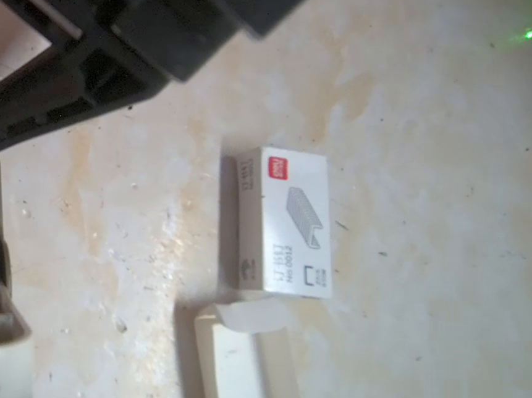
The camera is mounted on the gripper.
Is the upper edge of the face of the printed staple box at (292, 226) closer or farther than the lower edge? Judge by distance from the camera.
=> Farther
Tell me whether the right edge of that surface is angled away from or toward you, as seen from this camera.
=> Away from me
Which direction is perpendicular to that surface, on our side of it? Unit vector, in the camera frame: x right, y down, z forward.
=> [0.62, -0.19, -0.76]
